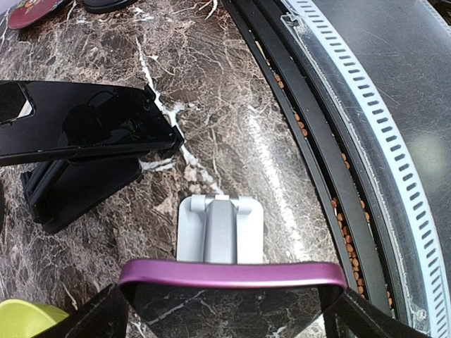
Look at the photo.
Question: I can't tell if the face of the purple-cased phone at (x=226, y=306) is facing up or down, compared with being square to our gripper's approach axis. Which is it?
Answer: down

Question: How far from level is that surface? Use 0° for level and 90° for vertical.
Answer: 53 deg

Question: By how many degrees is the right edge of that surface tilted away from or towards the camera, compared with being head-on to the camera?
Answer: 0 deg

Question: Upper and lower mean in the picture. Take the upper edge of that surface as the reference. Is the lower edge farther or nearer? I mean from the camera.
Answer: farther

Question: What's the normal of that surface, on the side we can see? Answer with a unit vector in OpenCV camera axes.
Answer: (0.00, 0.59, -0.81)

